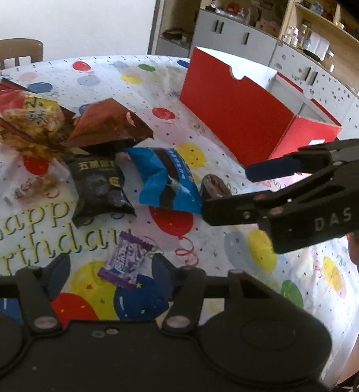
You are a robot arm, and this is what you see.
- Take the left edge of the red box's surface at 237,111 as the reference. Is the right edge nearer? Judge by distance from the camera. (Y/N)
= Y
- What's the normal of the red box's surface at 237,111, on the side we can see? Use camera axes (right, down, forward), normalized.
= (-0.81, 0.19, -0.55)
